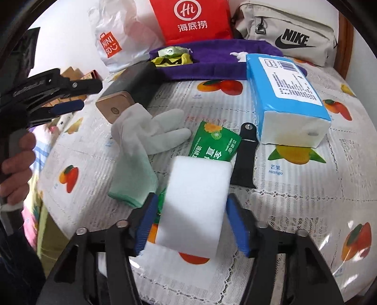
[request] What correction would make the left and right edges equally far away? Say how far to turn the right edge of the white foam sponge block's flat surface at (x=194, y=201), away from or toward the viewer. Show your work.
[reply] Normal (right, down, forward): (-0.15, -0.39, -0.91)
Result: Turn it 6 degrees away from the viewer.
